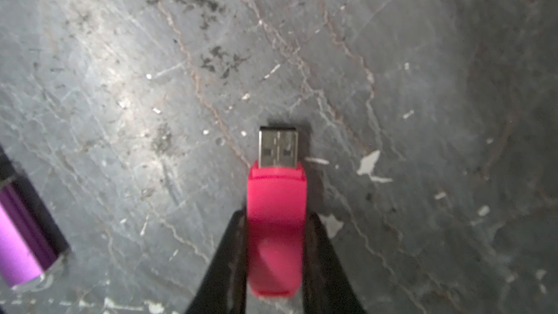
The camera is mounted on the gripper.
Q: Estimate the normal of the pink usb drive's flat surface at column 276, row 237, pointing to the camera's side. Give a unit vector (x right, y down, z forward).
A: [0.02, 0.36, -0.93]
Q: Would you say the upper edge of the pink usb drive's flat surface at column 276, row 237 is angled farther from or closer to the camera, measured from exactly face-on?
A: Closer to the camera
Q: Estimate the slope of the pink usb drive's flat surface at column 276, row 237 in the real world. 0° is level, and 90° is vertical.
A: 7 degrees
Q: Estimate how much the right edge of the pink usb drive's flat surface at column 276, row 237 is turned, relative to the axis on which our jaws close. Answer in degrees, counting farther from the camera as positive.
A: 1
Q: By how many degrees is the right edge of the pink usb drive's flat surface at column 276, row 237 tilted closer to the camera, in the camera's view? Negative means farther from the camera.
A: -1
